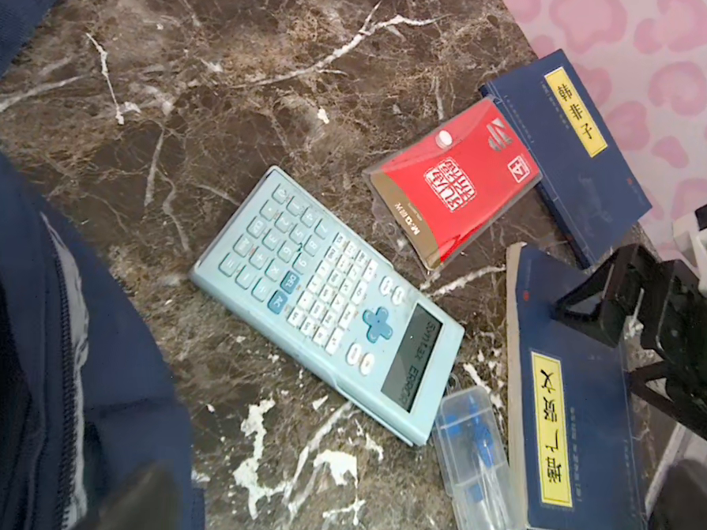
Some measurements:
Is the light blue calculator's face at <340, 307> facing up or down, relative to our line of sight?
up
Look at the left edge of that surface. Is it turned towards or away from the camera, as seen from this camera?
towards
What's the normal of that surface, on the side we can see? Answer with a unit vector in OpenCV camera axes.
(0.51, -0.29, -0.81)
